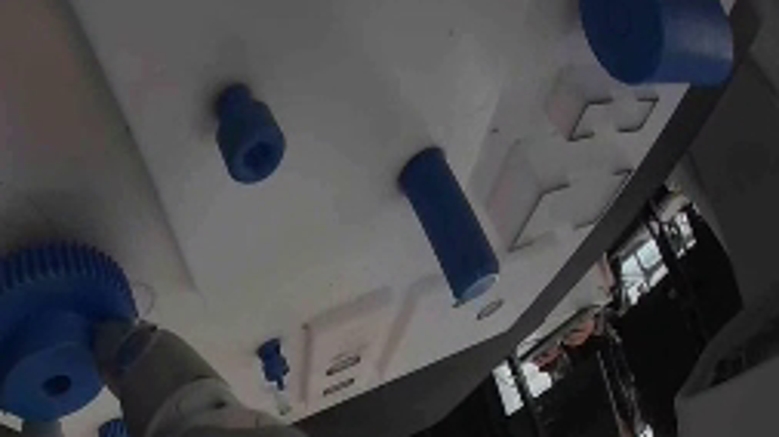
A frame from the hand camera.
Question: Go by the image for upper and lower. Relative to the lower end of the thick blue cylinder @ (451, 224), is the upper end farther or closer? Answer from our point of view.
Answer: farther

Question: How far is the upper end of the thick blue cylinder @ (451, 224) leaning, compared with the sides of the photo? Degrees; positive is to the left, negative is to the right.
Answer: 26

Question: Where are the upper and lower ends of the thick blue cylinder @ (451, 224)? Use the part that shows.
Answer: (415, 158) and (482, 293)

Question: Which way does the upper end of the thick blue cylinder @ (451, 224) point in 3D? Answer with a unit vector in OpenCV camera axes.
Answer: x=-0.47, y=-0.78, z=0.42

